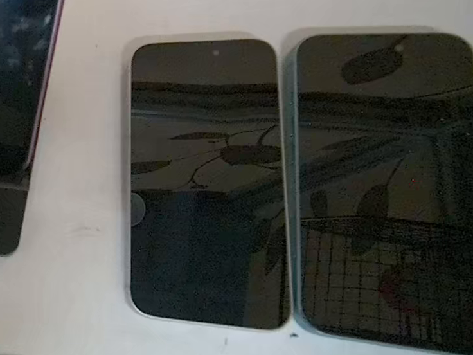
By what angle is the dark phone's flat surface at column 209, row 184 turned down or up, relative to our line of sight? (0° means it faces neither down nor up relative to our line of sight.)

Up by 16°.

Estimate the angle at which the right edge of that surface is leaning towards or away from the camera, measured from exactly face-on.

Away by 21°.

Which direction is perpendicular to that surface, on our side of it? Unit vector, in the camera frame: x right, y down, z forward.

x=0.39, y=-0.27, z=-0.88

